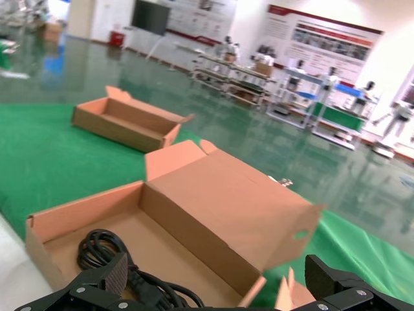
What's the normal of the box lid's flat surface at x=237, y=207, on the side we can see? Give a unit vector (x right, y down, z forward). x=0.24, y=-0.85, z=-0.46
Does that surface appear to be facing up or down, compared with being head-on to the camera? Up.
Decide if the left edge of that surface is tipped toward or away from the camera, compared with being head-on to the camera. Toward the camera.
